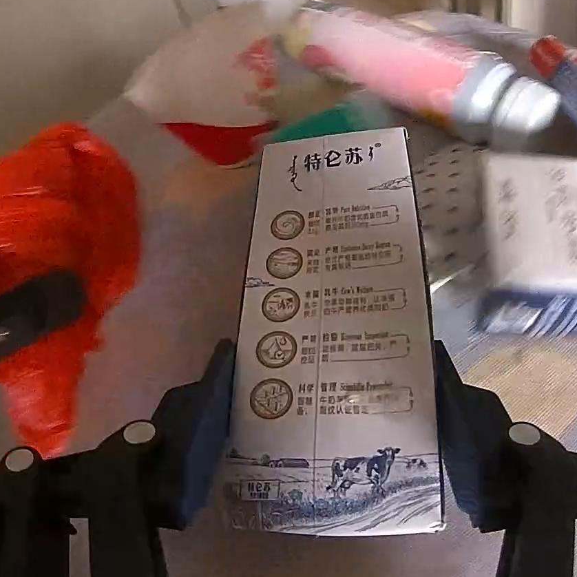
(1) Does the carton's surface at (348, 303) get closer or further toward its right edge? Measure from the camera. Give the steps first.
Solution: Normal (right, down, forward): [-0.26, -0.49, -0.83]
Result: closer
